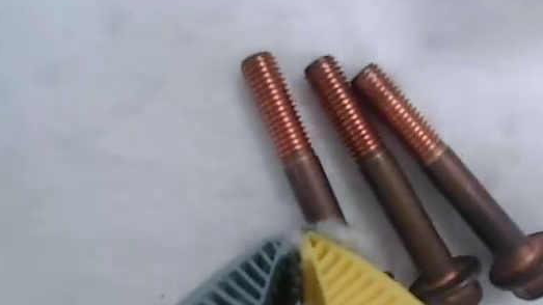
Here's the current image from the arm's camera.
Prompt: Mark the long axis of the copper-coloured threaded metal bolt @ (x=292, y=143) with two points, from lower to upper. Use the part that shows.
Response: (x=330, y=230) and (x=253, y=55)

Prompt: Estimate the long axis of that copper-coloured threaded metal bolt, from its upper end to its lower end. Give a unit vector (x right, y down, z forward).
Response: x=0.40, y=0.92, z=-0.04

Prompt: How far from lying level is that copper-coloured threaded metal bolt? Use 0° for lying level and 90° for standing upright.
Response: 3 degrees

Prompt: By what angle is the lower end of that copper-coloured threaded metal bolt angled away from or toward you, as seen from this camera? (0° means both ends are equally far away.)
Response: Toward by 2 degrees

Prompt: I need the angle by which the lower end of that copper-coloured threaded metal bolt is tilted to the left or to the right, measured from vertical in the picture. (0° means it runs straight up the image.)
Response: Right by 24 degrees

